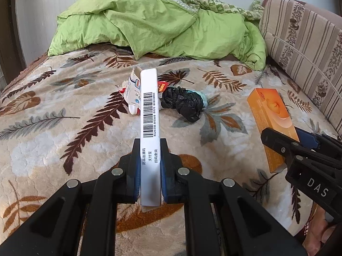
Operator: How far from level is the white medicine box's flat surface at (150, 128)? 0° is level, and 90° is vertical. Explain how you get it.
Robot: Normal (right, down, forward): [-0.04, -0.28, -0.96]
Up: [0.13, -0.70, -0.70]
Result: 30 degrees
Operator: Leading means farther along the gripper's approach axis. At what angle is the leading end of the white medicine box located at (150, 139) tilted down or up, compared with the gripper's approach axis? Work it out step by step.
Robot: Ends: upper (149, 68); lower (151, 210)
Axis, lower to upper (right, down, forward): [-0.06, -0.96, 0.28]
Fingers: [-0.14, -0.41, 0.90]
Result: Up by 49 degrees
